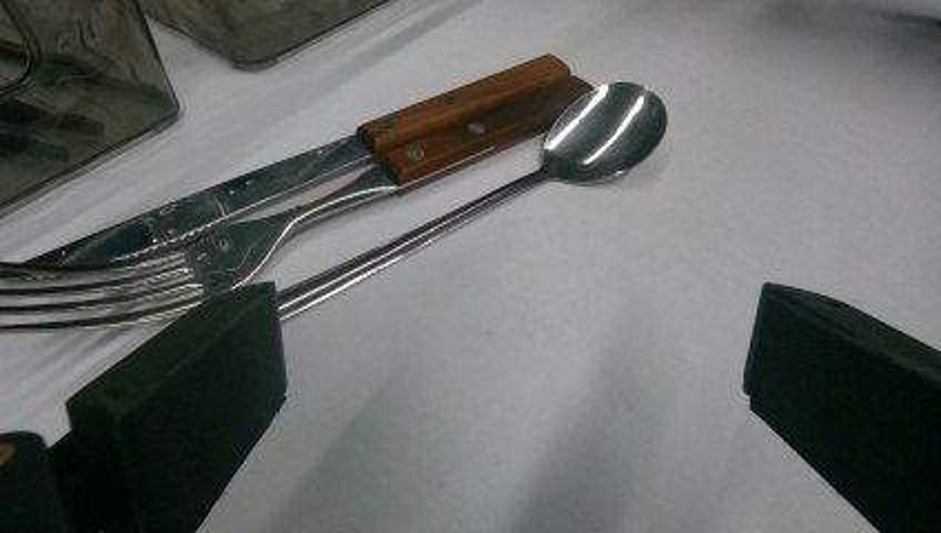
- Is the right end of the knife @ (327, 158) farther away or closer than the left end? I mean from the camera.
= farther away
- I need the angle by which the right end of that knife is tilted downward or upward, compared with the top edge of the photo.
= up by 22 degrees
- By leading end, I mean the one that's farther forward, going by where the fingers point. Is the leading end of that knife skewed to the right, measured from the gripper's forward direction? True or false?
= true
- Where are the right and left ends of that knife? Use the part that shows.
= (566, 60) and (39, 279)
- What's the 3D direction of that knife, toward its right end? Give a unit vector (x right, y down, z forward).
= (0.81, -0.46, 0.37)
